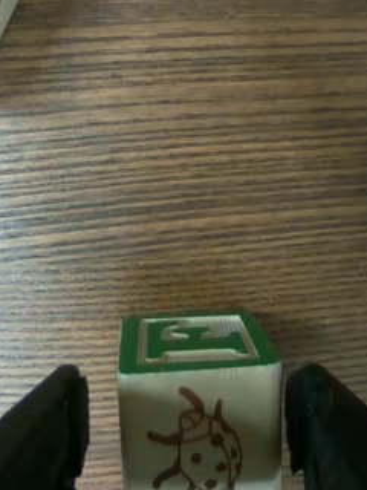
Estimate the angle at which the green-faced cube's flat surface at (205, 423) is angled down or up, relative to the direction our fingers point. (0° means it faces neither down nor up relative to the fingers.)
Up by 18°
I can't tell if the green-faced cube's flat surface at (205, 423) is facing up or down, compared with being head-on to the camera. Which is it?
Down
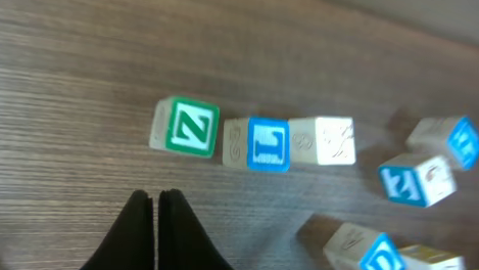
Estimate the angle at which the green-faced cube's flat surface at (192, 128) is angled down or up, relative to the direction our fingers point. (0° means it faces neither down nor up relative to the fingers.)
Up by 38°
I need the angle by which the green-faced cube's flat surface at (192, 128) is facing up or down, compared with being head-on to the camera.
Up by 5°
